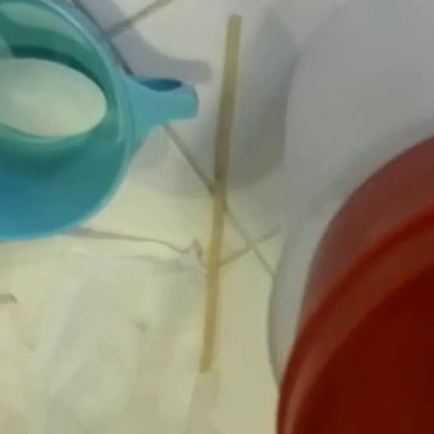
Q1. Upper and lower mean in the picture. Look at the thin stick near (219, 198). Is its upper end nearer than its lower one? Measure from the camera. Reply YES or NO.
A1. YES

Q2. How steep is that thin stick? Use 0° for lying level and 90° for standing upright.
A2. 1°.

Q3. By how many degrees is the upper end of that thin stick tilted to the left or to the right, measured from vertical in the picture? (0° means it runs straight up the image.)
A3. 4° right.

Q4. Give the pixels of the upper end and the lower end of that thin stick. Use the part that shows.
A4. (233, 14) and (206, 372)

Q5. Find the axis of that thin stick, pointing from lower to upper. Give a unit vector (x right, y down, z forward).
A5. [0.09, -0.91, -0.40]

